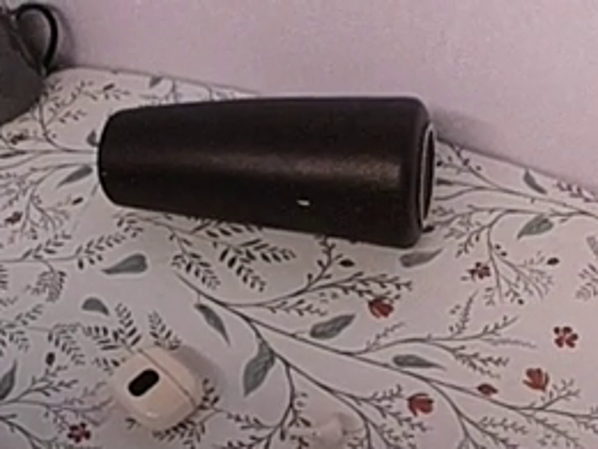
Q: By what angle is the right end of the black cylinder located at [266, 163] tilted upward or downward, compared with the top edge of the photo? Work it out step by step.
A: Ends: right [433, 181]; left [99, 157]
Result: 4° down
